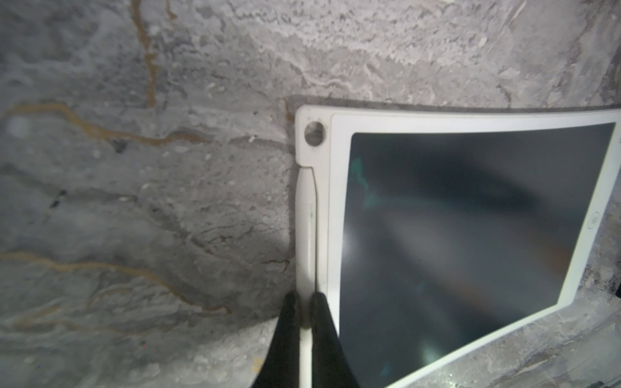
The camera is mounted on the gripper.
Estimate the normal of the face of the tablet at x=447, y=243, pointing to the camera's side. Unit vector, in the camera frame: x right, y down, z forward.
(0.33, 0.30, -0.89)

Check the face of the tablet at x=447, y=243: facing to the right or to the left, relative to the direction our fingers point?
right

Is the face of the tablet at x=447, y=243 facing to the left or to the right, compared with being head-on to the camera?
right

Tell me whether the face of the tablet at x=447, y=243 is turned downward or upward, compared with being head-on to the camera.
down

